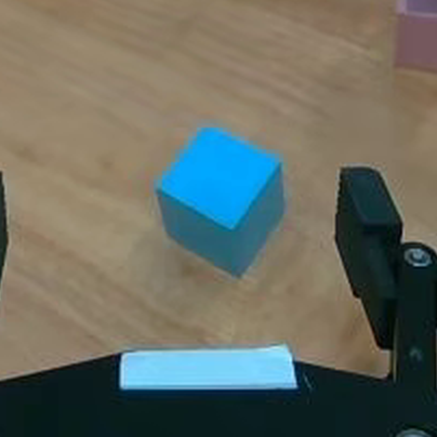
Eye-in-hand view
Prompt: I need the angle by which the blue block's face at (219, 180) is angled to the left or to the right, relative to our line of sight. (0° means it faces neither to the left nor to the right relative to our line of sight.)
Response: Left by 6 deg

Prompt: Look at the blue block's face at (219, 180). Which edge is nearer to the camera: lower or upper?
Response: Lower

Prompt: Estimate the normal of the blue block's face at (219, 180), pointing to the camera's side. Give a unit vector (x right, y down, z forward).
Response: [-0.09, -0.50, -0.86]

